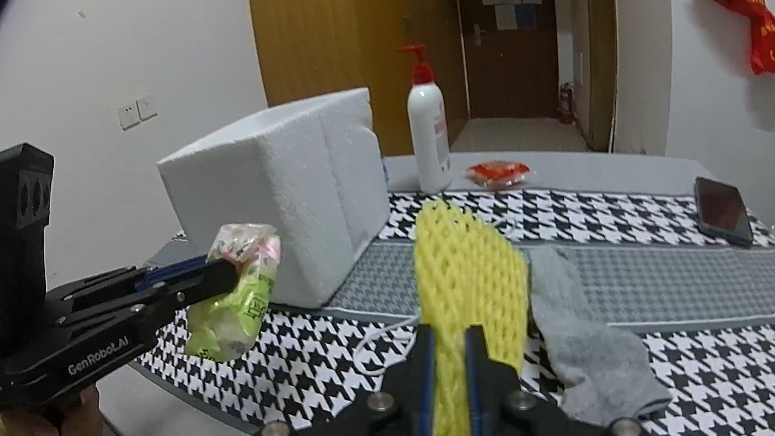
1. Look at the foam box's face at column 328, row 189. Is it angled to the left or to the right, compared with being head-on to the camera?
right
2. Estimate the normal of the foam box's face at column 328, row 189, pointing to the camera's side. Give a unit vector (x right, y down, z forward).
[0.90, 0.02, -0.43]
